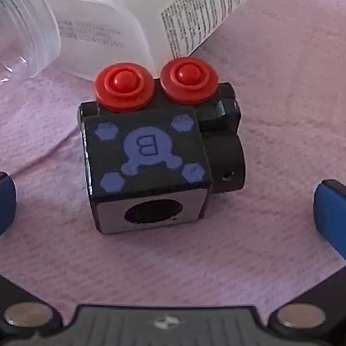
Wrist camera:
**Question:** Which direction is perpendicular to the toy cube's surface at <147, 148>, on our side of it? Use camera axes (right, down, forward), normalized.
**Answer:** [0.05, -0.47, -0.88]

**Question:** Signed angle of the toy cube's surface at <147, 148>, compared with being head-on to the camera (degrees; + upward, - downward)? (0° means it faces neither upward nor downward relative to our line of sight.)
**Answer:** 31

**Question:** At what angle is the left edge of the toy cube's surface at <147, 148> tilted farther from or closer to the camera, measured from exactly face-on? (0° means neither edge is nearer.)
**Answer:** 0 degrees

